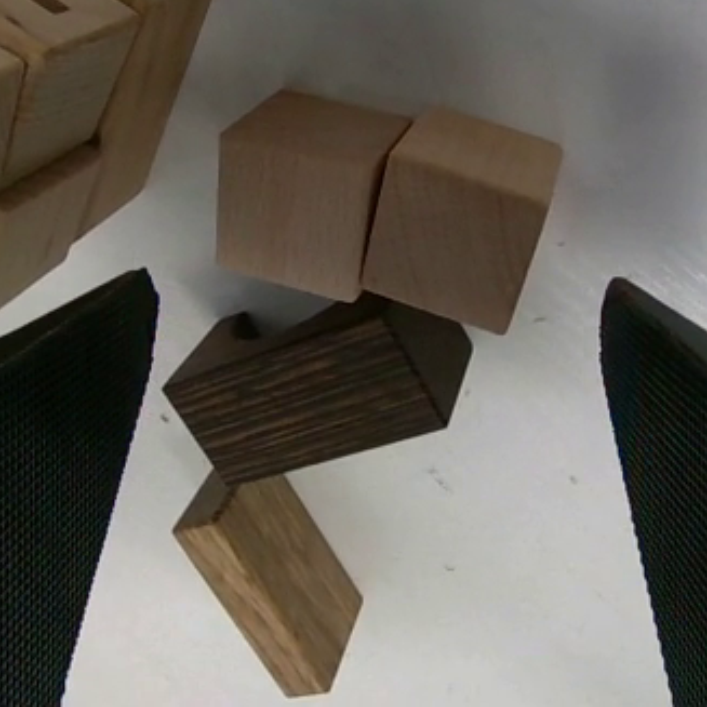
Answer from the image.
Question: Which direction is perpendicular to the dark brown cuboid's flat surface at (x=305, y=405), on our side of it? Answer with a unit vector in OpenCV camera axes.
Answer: x=-0.29, y=0.56, z=-0.78

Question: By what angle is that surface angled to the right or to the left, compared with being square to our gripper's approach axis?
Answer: 14° left

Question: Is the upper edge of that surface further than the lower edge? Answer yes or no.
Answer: No

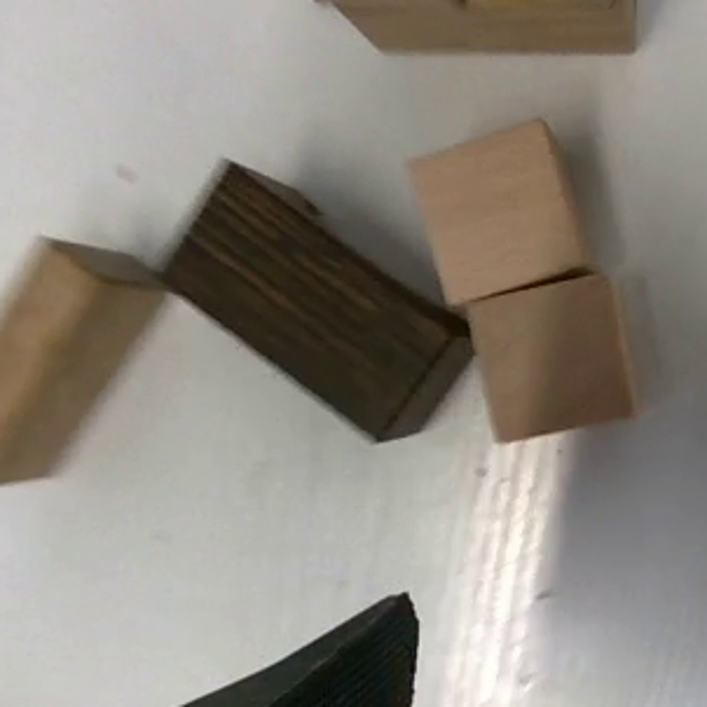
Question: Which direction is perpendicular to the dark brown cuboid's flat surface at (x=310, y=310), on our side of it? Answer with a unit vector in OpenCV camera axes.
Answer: x=-0.36, y=0.00, z=-0.93

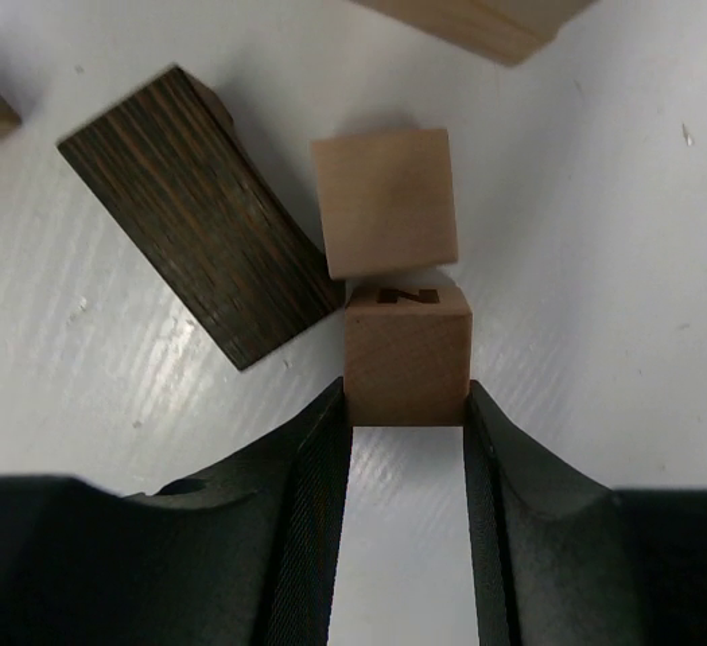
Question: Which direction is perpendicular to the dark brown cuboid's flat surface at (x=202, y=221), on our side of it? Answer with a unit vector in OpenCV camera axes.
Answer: x=0.01, y=0.25, z=-0.97

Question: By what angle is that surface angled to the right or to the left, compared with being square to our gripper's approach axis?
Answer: 11° right

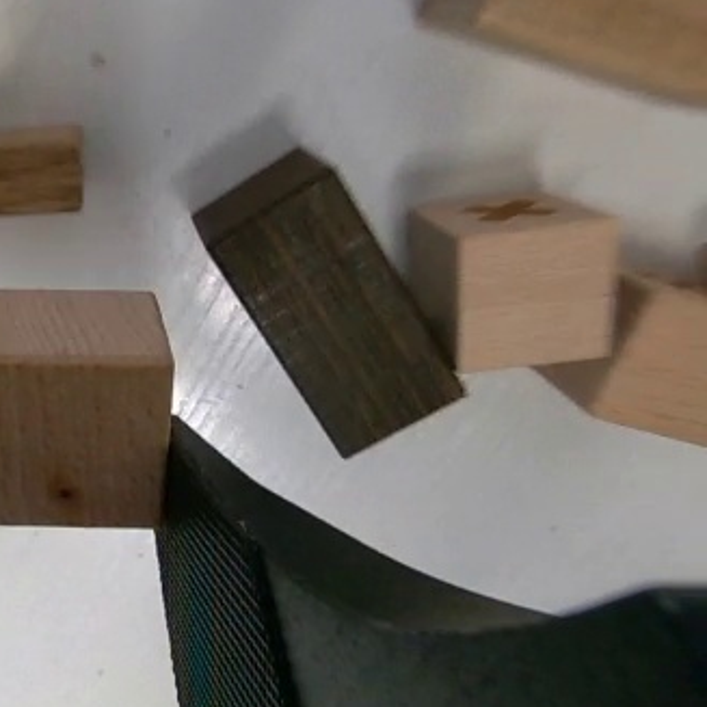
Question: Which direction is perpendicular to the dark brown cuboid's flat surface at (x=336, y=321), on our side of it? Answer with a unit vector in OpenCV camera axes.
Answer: x=0.25, y=0.36, z=-0.90

